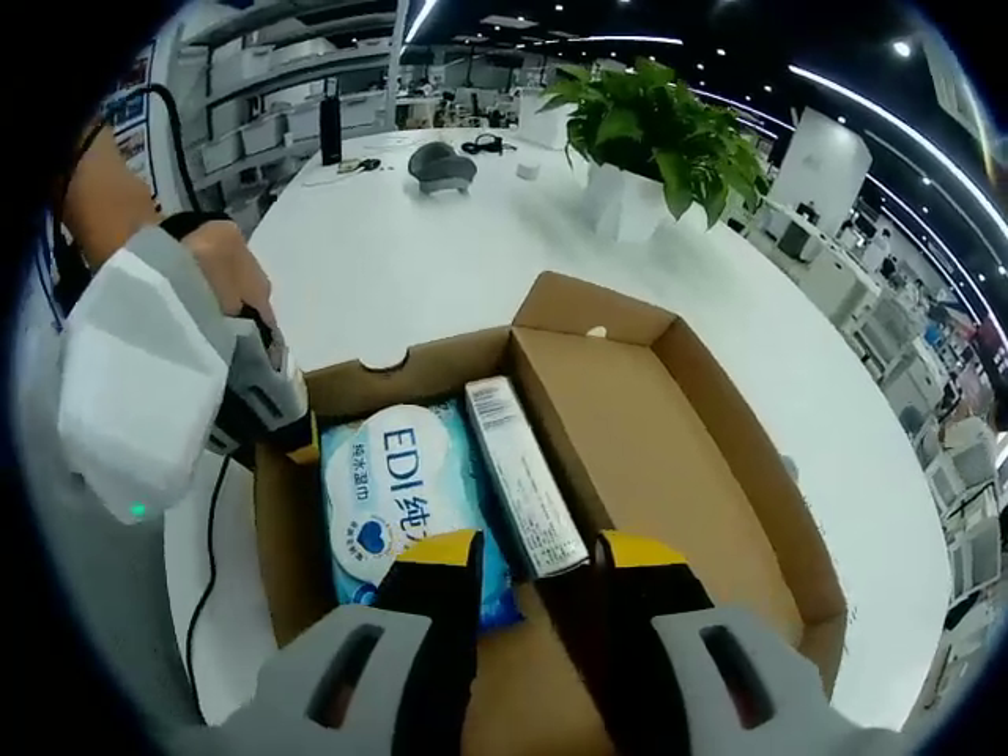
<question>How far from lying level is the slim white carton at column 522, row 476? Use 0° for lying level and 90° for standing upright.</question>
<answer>0°</answer>
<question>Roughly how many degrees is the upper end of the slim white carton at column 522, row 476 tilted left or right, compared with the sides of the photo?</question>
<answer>left by 24°</answer>
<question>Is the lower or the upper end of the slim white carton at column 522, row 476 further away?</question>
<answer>the upper end</answer>
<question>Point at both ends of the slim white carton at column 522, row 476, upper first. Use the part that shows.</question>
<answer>column 480, row 377 and column 566, row 572</answer>
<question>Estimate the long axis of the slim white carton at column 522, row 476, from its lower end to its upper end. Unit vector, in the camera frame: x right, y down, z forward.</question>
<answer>x=-0.35, y=-0.75, z=0.57</answer>
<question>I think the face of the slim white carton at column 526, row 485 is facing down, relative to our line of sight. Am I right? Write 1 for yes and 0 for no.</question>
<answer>0</answer>
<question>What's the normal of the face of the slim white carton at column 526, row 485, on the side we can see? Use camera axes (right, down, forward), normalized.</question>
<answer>x=0.03, y=-0.61, z=-0.79</answer>
